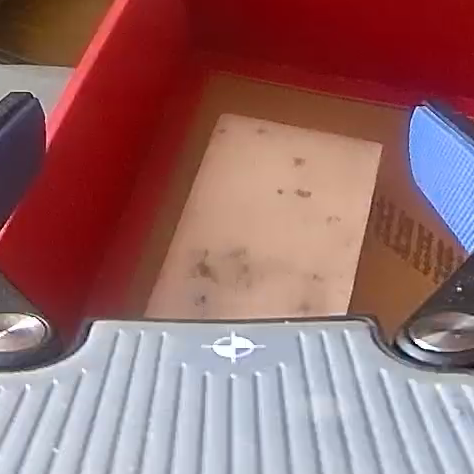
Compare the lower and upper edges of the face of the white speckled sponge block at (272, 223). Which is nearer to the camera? Lower.
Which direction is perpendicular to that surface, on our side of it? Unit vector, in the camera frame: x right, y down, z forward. x=-0.01, y=-0.46, z=-0.89
